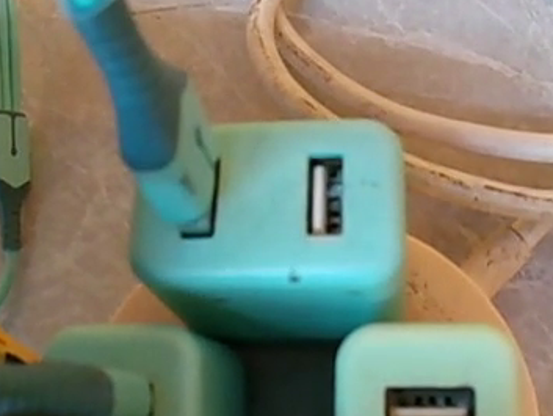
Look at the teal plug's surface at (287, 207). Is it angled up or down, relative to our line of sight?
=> up
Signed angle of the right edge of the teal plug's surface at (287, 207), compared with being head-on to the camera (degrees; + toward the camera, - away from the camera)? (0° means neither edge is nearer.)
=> 8
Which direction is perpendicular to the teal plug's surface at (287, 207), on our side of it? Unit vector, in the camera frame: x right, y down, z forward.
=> (-0.15, -0.36, -0.92)
